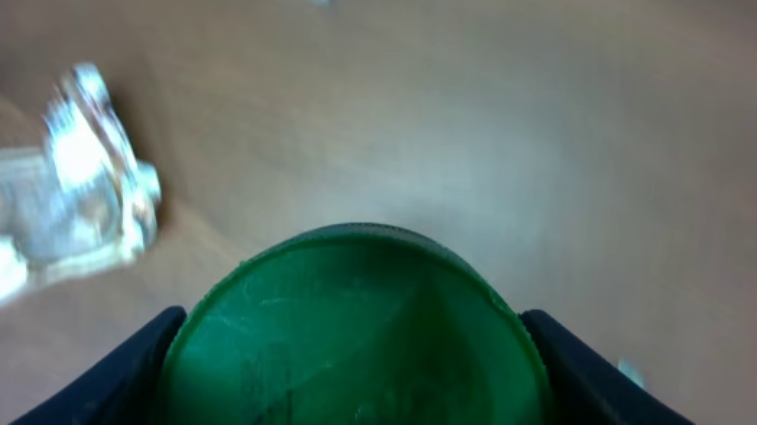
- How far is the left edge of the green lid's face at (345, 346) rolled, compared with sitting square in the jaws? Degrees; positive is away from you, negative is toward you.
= 4
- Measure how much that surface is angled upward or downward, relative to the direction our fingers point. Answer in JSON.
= {"direction": "up", "degrees": 30}
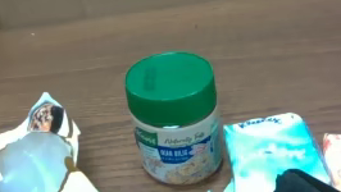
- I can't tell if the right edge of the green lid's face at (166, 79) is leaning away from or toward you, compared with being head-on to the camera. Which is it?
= toward
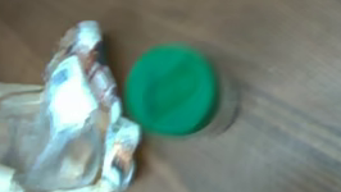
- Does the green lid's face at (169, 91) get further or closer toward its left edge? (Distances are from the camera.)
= further
